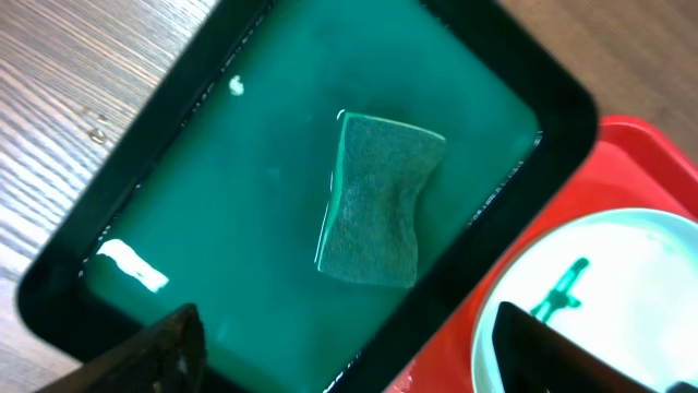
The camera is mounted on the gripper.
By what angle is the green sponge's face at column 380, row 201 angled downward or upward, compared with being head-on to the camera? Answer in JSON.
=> {"direction": "down", "degrees": 10}
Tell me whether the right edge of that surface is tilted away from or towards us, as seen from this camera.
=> away
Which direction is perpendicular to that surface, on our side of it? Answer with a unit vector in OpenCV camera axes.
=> (0.07, 0.16, -0.98)
